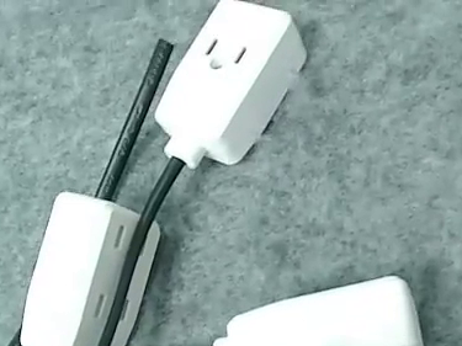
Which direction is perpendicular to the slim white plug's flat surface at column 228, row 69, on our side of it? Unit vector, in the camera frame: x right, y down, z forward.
(-0.38, -0.41, -0.83)

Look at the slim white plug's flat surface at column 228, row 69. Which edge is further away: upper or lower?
the upper edge

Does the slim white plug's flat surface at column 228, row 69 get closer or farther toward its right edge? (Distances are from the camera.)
closer

